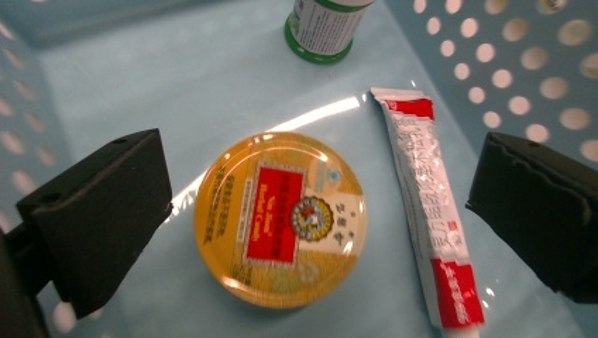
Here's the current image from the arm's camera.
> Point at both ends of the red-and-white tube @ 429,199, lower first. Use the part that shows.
462,337 and 399,79
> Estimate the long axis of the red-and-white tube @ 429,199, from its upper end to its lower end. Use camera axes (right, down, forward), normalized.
[0.11, 0.95, -0.30]
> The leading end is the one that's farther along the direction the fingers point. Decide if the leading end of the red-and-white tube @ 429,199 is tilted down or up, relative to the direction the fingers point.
Up.
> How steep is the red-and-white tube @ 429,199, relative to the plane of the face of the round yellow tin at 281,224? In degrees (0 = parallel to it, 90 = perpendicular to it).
6 degrees.
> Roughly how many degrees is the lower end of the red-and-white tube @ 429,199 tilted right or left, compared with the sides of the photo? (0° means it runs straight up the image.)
14 degrees right.
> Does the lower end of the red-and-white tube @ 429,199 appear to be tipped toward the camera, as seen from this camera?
Yes.
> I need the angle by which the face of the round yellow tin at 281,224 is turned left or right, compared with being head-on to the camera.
6 degrees right.
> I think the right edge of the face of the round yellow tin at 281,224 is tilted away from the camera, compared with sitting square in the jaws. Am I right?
Yes.
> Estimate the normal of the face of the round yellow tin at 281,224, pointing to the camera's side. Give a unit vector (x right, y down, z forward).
[0.16, -0.21, -0.96]
